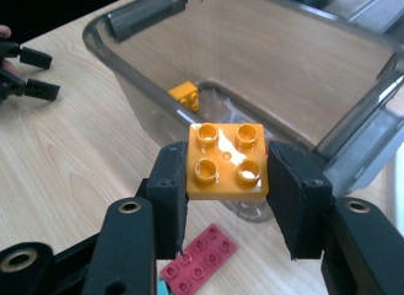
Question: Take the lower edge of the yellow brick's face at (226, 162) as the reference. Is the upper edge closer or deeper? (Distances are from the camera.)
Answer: Deeper.

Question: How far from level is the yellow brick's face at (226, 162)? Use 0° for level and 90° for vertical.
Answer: 7°.

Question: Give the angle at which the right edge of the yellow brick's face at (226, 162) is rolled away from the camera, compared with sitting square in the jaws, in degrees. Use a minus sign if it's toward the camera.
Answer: -1

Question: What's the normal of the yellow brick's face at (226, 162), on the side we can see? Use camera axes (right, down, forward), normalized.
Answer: x=-0.03, y=-0.51, z=-0.86

